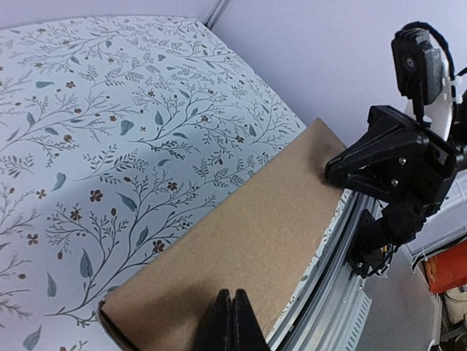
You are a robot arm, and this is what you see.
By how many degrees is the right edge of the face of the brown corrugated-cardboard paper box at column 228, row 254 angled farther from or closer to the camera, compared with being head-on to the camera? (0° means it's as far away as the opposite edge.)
farther by 27°
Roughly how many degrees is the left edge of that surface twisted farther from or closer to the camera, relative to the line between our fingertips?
closer by 26°
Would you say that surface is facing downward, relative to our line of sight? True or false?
false
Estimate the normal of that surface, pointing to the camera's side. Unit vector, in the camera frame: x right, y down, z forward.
(0.44, -0.57, -0.69)
